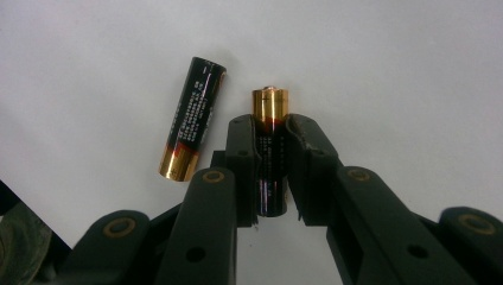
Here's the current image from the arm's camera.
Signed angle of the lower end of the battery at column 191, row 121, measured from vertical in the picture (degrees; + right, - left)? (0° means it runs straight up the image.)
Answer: -16
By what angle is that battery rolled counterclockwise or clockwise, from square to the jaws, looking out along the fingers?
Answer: 18° clockwise
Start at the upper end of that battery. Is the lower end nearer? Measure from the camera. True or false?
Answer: False
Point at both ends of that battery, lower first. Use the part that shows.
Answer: column 174, row 180 and column 209, row 61
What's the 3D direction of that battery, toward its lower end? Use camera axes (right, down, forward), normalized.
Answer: [-0.32, 0.93, 0.20]
